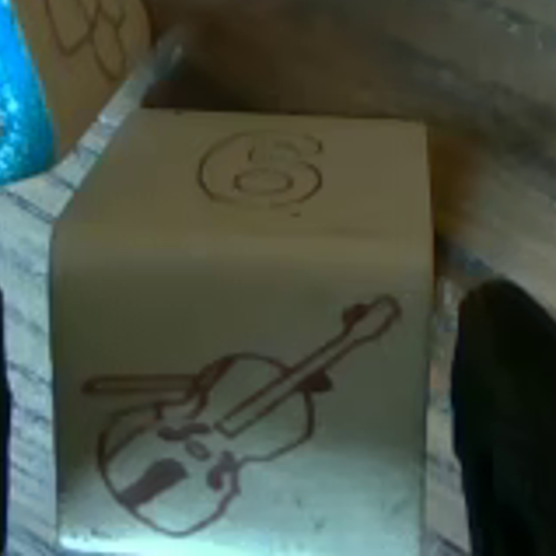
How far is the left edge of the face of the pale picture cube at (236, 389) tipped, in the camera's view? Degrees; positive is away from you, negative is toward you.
5

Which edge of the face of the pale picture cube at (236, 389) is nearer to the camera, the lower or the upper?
the upper edge

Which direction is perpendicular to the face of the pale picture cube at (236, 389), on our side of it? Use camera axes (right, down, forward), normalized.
[-0.04, 0.41, -0.91]

